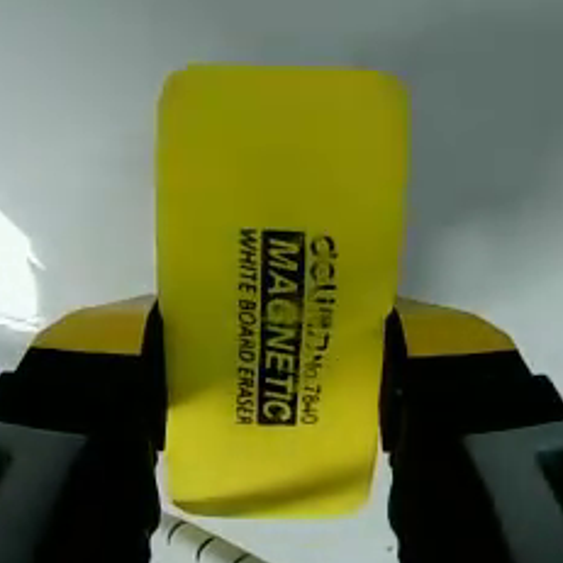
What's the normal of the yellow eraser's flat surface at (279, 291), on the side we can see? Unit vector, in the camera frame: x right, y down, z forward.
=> x=0.03, y=0.27, z=-0.96
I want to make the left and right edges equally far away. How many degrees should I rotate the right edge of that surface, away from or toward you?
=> Turn it toward me by 2 deg
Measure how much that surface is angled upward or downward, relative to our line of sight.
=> Downward by 17 deg
